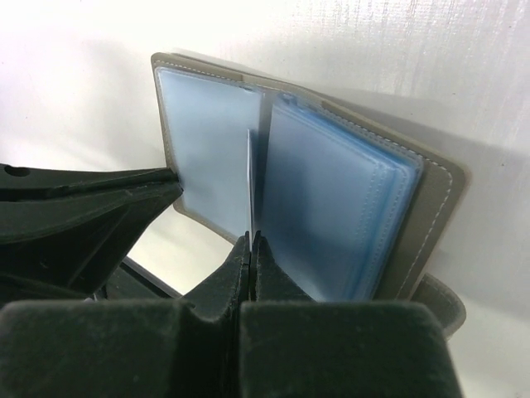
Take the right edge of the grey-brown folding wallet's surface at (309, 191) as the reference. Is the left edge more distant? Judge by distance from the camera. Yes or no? yes
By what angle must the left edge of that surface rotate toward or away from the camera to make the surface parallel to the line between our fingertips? turn it toward the camera by 45 degrees
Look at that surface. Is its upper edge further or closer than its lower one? closer
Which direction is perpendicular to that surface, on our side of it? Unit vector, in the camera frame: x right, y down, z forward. (-0.71, 0.36, -0.61)
